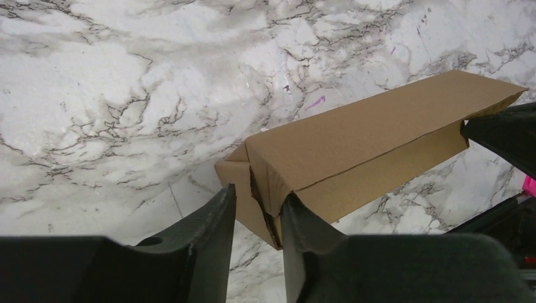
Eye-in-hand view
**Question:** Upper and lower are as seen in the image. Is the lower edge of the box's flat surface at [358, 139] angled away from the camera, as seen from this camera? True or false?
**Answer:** False

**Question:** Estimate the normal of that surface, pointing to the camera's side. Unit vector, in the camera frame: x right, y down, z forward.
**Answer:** [-0.03, -0.78, -0.62]

